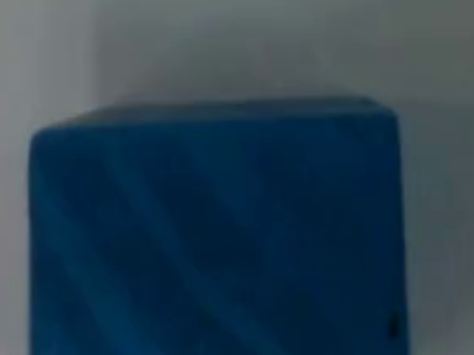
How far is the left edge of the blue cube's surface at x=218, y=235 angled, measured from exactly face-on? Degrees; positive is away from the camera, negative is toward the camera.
4

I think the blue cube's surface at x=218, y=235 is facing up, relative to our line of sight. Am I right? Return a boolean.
False

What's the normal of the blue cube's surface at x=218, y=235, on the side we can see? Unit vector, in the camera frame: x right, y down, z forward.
(-0.06, 0.10, -0.99)

